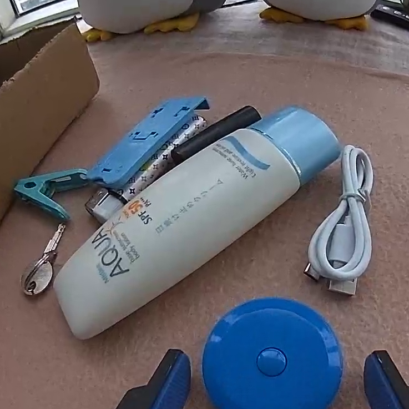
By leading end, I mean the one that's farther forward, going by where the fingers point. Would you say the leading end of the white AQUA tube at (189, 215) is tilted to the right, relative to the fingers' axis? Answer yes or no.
Yes

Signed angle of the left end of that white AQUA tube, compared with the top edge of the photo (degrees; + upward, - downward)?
-37

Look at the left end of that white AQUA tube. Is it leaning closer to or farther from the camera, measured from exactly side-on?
Closer to the camera

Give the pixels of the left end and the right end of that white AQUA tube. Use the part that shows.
(63, 321) and (325, 120)

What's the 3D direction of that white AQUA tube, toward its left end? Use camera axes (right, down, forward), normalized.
(-0.79, 0.59, -0.18)

